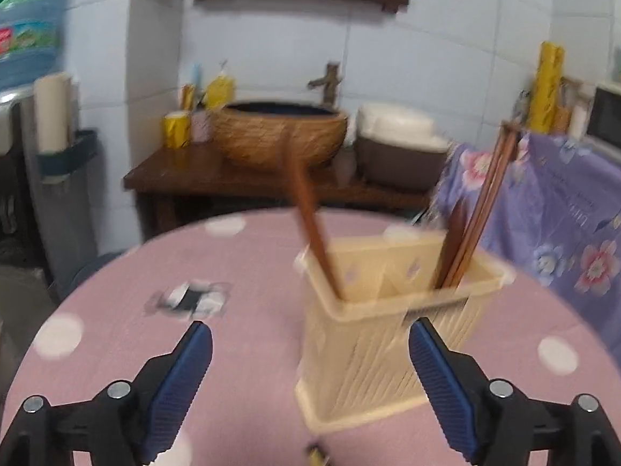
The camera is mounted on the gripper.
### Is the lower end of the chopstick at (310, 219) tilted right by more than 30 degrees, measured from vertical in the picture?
No.

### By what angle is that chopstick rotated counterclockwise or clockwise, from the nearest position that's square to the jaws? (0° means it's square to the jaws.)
19 degrees counterclockwise.

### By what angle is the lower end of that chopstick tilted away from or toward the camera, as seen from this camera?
17 degrees away from the camera.

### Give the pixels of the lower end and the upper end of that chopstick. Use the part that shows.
(338, 301) and (282, 136)

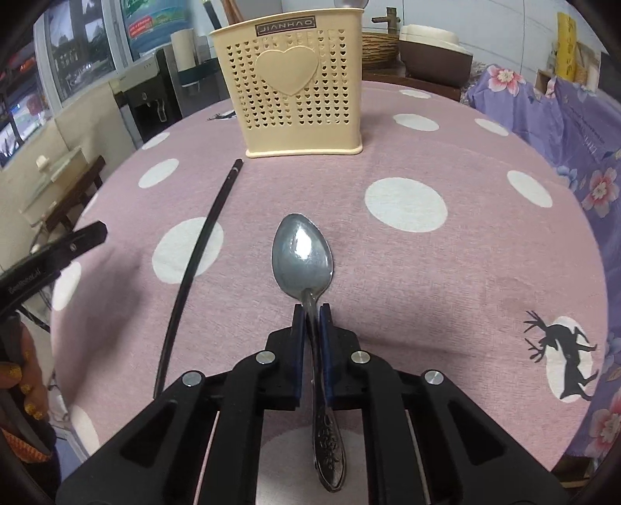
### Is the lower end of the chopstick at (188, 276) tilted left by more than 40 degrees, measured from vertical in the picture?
No.

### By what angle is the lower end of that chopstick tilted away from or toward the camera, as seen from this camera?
33 degrees toward the camera.

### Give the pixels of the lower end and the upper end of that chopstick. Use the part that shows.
(157, 400) and (241, 159)

